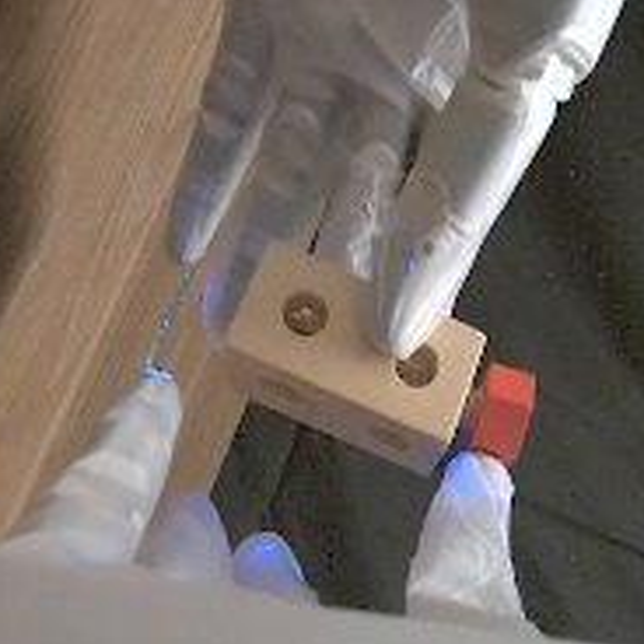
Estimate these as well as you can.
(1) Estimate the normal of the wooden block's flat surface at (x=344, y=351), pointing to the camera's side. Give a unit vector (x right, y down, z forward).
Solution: x=-0.01, y=-0.45, z=-0.89
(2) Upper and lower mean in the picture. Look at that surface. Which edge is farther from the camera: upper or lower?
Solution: Upper
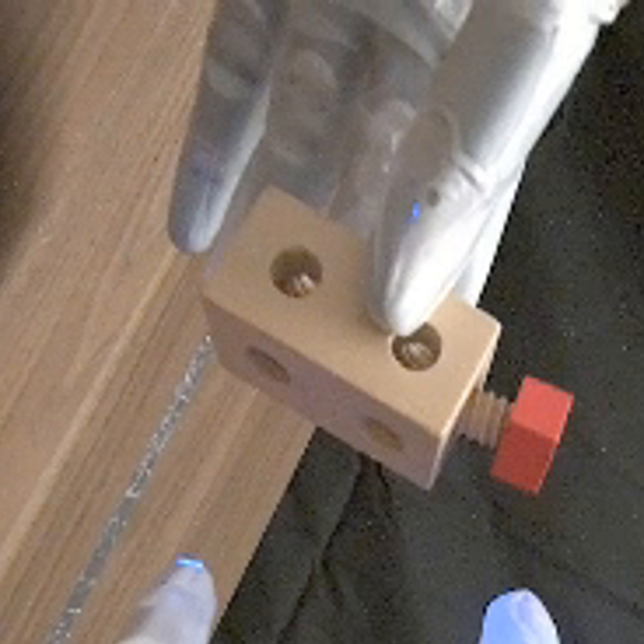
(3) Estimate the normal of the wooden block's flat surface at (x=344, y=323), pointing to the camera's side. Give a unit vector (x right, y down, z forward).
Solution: x=-0.04, y=-0.50, z=-0.86
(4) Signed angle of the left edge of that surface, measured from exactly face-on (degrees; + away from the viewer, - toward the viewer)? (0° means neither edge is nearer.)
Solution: 1
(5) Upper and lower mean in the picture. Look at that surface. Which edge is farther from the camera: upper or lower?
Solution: Upper
